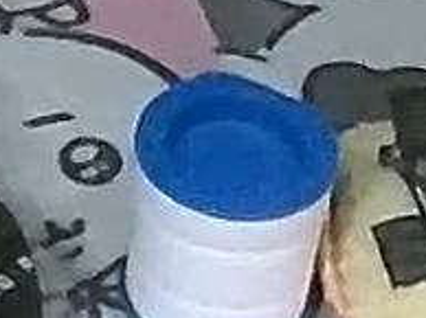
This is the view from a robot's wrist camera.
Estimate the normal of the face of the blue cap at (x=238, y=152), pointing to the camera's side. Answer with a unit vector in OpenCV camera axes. x=0.08, y=-0.65, z=-0.75
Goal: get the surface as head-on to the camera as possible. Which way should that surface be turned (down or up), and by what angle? turn it down by 41 degrees
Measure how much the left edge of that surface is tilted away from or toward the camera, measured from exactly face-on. toward by 8 degrees
